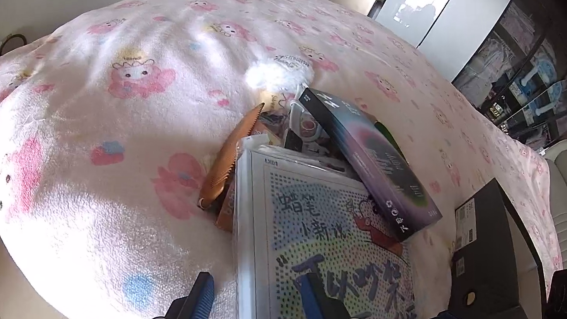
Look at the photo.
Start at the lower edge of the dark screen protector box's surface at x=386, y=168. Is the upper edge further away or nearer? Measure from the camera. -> further away
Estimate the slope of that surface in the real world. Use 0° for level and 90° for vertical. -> 11°
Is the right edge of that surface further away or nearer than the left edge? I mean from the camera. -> further away
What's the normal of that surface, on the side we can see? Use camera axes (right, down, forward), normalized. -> [0.42, -0.68, -0.60]
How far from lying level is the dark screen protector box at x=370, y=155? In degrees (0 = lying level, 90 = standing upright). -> 8°
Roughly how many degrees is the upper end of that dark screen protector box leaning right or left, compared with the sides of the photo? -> left by 38°
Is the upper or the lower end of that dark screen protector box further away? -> upper
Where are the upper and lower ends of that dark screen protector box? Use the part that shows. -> x=307, y=86 and x=423, y=232
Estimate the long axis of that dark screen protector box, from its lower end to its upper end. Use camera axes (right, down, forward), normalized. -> [-0.48, -0.72, 0.50]
